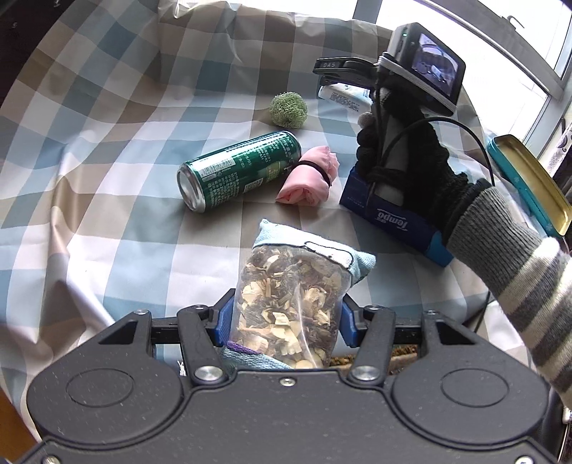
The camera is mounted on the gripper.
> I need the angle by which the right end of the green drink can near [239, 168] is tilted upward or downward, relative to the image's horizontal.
25 deg up
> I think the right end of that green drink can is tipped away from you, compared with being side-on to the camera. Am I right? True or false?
true
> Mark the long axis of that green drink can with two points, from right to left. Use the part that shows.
[299, 143] and [182, 197]
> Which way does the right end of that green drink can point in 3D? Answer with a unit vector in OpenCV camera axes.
x=0.71, y=-0.49, z=0.51
